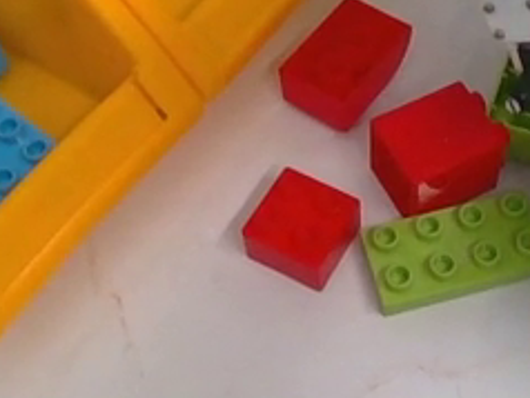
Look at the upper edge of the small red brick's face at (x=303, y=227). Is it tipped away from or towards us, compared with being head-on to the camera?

Away

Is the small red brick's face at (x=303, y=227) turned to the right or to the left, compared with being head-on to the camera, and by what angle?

Left by 3°

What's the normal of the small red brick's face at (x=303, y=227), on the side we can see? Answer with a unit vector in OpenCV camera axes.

(-0.09, -0.50, -0.86)

